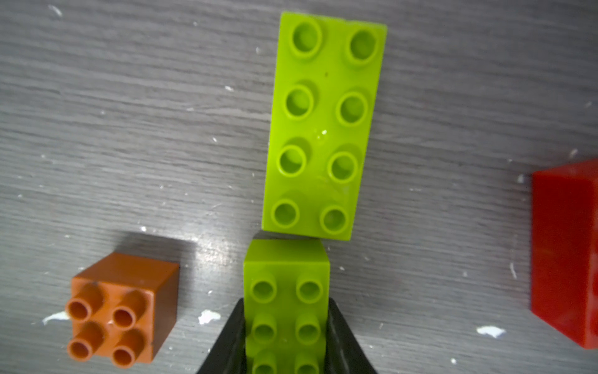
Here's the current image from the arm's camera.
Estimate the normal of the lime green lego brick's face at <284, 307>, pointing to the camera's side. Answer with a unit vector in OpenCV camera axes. (0.08, 0.10, -0.99)
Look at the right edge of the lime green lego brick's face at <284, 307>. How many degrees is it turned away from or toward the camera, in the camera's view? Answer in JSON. {"direction": "away", "degrees": 1}
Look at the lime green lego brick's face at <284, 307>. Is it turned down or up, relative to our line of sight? down
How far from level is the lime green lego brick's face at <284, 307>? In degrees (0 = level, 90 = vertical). 6 deg
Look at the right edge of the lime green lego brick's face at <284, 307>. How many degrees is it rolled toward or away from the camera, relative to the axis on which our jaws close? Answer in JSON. {"direction": "away", "degrees": 2}
